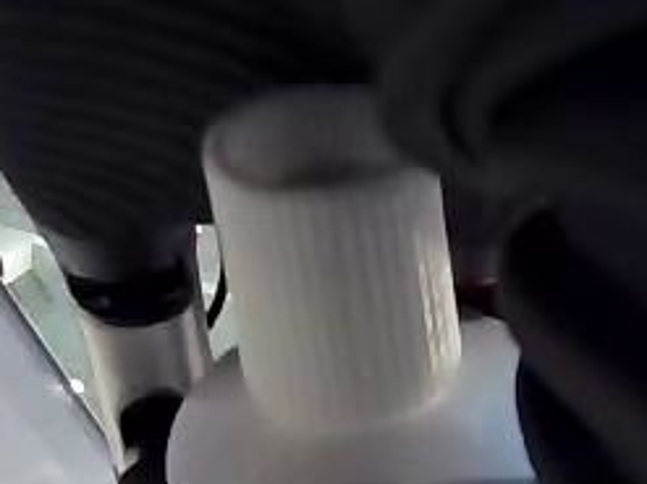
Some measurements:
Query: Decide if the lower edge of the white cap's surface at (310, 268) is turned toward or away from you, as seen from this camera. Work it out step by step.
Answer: Normal (right, down, forward): x=-0.14, y=0.40, z=-0.90
Result: Away.
